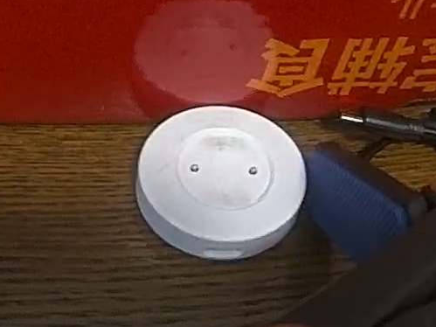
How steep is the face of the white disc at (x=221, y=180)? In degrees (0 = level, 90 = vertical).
7 degrees
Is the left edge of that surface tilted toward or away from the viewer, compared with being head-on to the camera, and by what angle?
7 degrees toward the viewer
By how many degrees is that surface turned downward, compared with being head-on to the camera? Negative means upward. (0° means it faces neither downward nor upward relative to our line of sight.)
-28
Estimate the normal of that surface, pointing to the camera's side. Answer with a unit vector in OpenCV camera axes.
(0.10, -0.49, -0.87)
